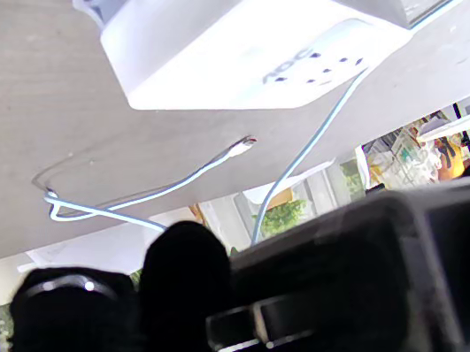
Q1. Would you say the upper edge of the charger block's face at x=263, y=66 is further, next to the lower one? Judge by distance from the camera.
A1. no

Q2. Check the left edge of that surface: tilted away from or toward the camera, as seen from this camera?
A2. toward

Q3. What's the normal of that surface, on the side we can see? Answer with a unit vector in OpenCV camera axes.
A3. x=0.40, y=0.90, z=-0.17

